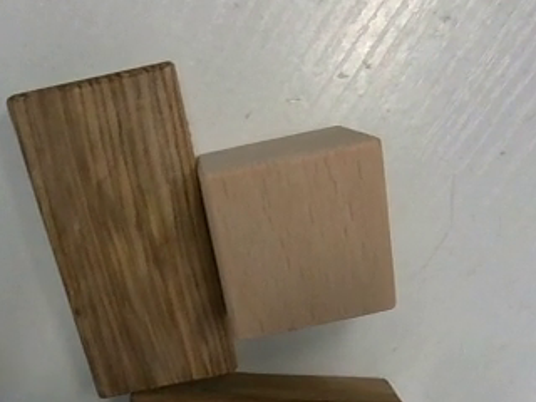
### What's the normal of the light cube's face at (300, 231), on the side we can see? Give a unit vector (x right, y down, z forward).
[0.12, 0.15, -0.98]

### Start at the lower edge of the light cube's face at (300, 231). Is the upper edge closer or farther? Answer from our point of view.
closer

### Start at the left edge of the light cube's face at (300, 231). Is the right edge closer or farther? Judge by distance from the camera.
farther

